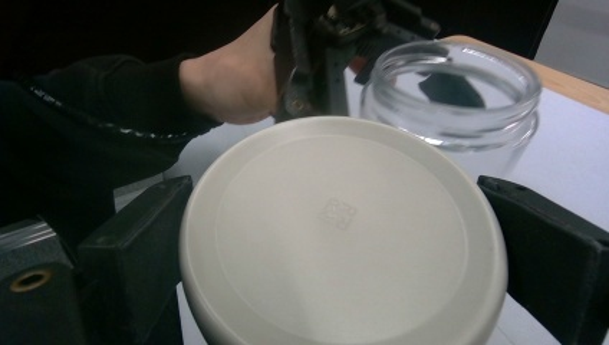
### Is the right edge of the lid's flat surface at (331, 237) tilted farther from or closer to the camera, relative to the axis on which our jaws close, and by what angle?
0 degrees.

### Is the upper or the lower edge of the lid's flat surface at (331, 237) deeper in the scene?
The upper edge.

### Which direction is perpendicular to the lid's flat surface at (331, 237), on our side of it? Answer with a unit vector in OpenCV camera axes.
x=0.01, y=-0.61, z=-0.79

